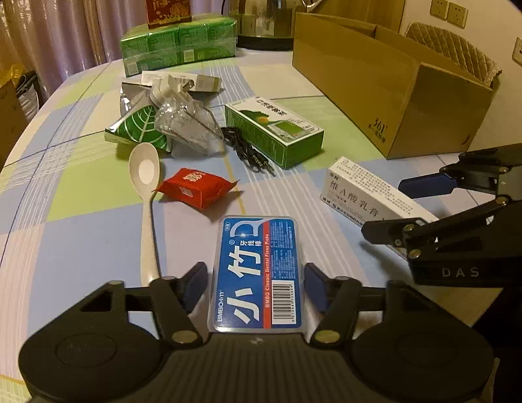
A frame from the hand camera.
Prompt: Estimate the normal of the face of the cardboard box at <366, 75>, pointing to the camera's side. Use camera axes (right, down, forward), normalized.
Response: (-0.97, 0.20, -0.17)

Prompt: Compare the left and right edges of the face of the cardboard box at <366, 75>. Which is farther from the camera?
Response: left

